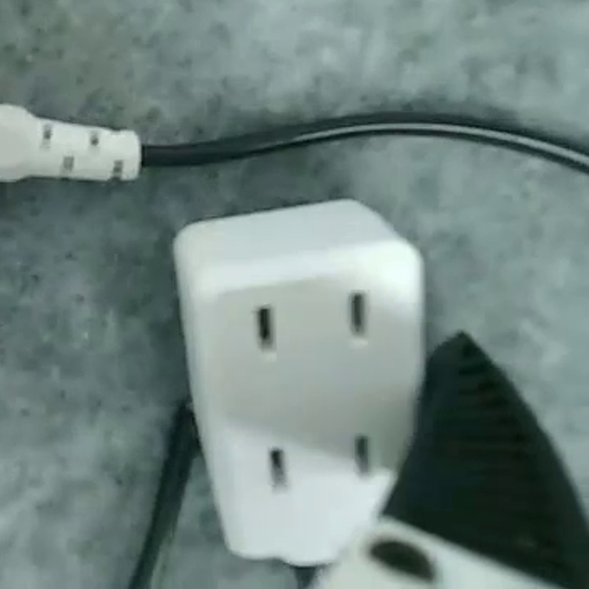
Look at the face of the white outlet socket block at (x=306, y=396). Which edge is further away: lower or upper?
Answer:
Lower
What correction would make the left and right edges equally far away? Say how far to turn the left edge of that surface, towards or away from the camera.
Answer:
Turn it away from the camera by 13°
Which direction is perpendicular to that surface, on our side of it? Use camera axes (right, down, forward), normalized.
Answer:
[0.19, 0.38, -0.90]
